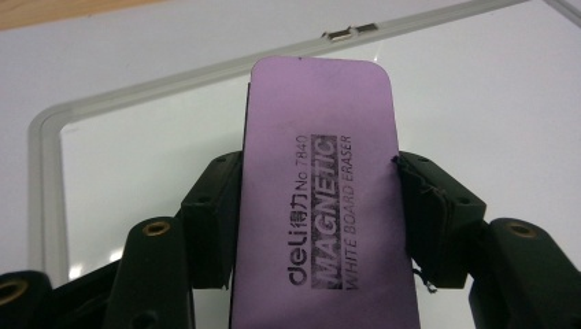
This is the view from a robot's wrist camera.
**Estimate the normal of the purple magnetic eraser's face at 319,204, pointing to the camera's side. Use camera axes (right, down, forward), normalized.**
(0.06, -0.37, -0.93)

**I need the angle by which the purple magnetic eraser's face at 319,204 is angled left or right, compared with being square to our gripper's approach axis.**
right by 4 degrees

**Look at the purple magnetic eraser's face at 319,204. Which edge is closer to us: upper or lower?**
lower

